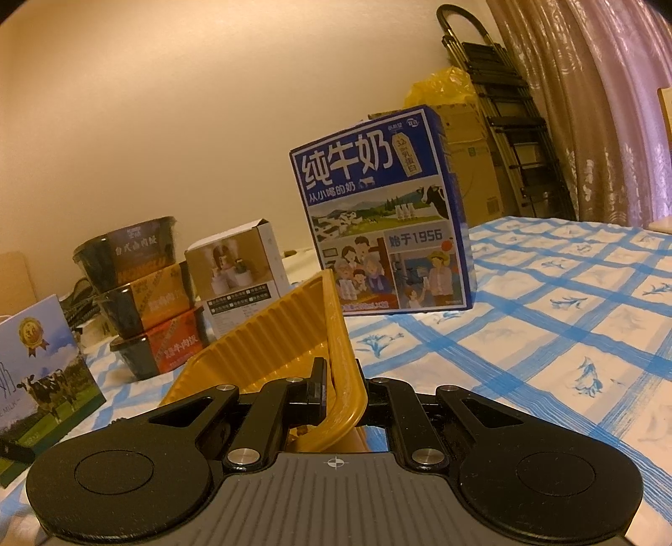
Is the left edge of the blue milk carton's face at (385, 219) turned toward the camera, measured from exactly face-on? No
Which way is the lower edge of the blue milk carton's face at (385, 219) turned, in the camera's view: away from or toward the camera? Away from the camera
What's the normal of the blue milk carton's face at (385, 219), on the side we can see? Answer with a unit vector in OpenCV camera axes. x=-0.48, y=0.31, z=-0.82
